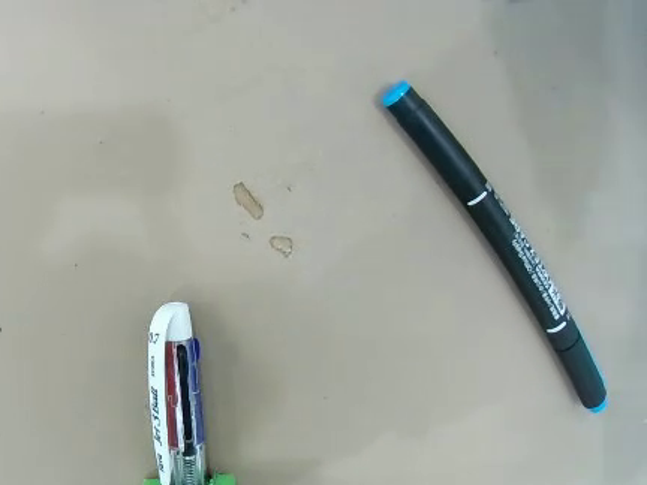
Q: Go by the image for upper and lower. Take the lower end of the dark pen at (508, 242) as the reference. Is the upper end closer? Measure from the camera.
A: Yes.
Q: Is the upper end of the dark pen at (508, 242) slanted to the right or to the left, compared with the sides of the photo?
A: Left.
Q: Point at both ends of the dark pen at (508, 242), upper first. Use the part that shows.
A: (391, 88) and (600, 411)
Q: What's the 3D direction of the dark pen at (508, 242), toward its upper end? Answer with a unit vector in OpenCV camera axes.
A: [-0.65, -0.69, -0.31]
